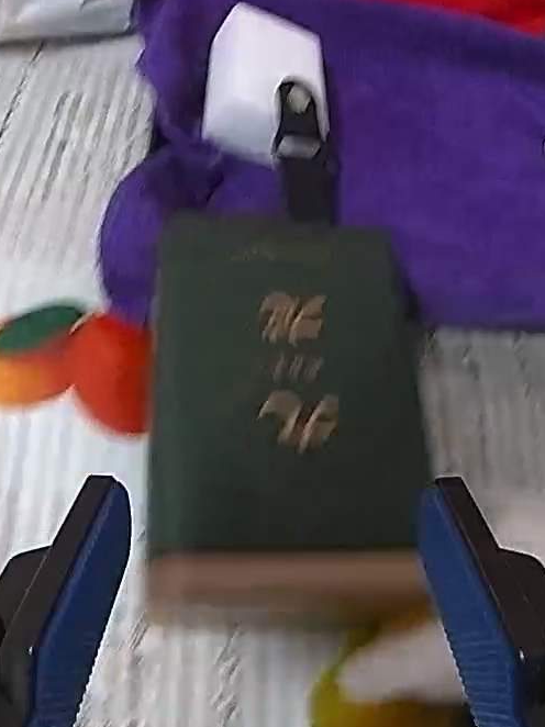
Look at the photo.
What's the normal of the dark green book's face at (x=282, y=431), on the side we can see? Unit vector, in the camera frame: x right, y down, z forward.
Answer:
(0.16, -0.49, -0.86)
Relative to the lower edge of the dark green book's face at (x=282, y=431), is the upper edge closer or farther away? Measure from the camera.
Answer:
Farther away
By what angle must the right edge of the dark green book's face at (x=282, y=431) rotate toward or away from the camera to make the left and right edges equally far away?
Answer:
Turn it toward the camera by 11°
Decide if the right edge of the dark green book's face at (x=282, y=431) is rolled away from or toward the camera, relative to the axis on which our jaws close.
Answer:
Away
